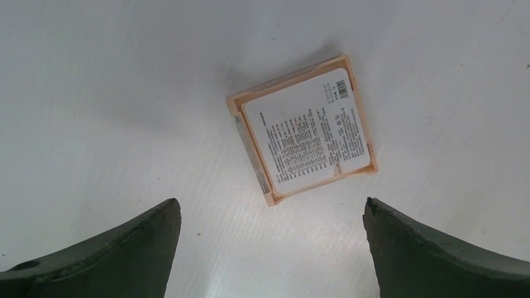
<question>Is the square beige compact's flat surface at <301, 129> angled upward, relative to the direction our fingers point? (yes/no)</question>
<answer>yes</answer>
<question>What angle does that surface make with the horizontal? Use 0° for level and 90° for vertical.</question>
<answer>1 degree</answer>
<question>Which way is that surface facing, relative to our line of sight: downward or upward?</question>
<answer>down</answer>
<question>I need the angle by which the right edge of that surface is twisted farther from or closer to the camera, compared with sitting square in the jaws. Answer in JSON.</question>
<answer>{"direction": "farther", "degrees": 1}</answer>
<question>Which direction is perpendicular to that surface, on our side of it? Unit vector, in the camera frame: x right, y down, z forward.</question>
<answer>[-0.01, 0.27, -0.96]</answer>
